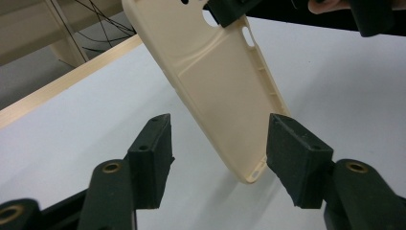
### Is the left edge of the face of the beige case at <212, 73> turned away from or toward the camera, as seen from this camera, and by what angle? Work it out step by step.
Normal (right, down, forward): (0.54, 0.00, -0.84)
Result: toward the camera by 36°

